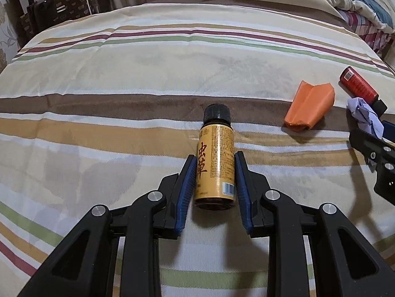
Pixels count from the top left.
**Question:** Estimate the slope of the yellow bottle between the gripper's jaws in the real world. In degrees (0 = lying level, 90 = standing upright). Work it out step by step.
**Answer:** Ends: lower x=214, y=209; upper x=217, y=103
Axis, upper to lower (right, down, forward): x=-0.08, y=0.88, z=-0.48
Up: x=-0.03, y=-0.45, z=-0.89
Result: 2°

